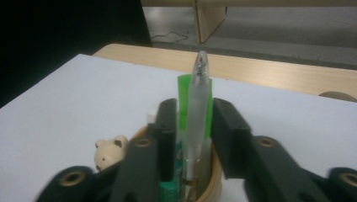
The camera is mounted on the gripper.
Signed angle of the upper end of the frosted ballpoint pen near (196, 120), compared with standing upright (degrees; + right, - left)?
14
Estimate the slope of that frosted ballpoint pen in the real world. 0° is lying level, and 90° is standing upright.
68°
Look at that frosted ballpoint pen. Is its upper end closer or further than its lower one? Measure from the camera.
Closer
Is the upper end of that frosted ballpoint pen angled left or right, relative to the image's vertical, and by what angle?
Right by 5°
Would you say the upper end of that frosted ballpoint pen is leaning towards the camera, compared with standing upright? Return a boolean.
False
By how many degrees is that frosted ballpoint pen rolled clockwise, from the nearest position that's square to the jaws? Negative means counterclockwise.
2
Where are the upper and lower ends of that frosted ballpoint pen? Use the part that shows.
(202, 51) and (189, 194)
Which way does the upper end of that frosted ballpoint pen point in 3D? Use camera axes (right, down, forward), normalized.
(0.04, -0.89, -0.45)
